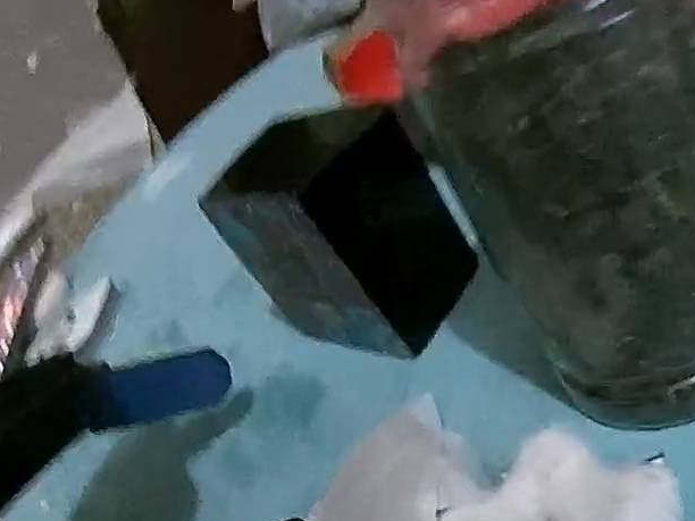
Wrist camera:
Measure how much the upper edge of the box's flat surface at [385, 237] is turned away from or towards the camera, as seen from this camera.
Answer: Towards by 4 deg.
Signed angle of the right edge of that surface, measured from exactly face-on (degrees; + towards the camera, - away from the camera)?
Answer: -38
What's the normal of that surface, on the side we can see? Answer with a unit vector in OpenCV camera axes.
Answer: x=0.57, y=0.07, z=-0.82
